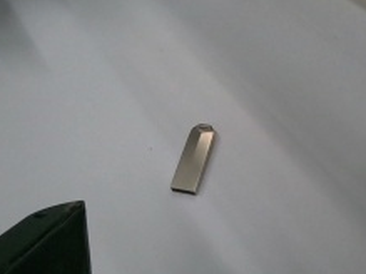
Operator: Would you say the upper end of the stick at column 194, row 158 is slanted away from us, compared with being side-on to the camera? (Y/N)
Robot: Y
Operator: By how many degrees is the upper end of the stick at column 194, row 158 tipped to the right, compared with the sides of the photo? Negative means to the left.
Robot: 19
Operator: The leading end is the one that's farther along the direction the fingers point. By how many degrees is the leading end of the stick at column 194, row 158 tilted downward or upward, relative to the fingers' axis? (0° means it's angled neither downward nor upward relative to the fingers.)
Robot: 43 degrees upward
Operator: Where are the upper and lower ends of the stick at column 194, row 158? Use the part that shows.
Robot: column 206, row 124 and column 182, row 193
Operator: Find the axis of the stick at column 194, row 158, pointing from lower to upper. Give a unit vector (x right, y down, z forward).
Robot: [0.30, -0.78, 0.55]
